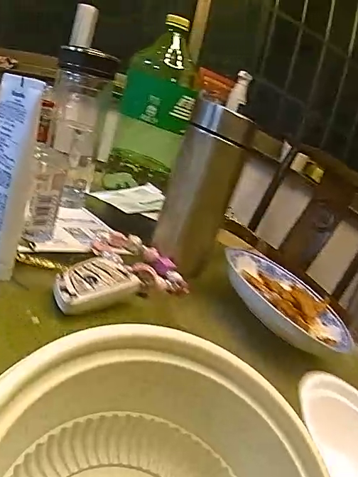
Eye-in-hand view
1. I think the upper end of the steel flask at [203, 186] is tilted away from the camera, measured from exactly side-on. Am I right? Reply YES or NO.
NO
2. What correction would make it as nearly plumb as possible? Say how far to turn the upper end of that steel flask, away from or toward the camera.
turn it 4 degrees toward the camera
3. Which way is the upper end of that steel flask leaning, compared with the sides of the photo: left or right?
right
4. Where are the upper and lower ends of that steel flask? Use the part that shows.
[231, 107] and [170, 267]
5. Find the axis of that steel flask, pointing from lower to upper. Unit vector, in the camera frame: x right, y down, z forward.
x=0.40, y=-0.88, z=-0.27
